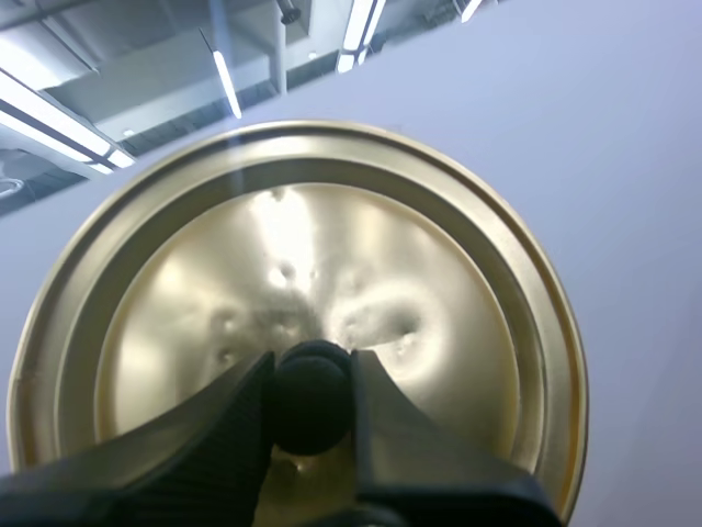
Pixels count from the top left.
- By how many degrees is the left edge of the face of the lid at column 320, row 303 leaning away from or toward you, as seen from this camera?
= away from me by 4°
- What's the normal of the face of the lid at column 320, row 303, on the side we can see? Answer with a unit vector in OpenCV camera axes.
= x=0.01, y=-0.15, z=-0.99
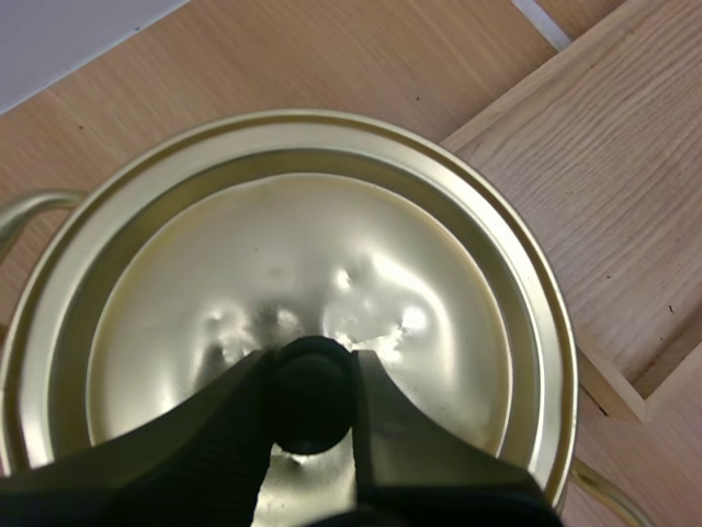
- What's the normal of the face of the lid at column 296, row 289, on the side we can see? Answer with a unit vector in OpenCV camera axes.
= x=0.07, y=-0.05, z=-1.00
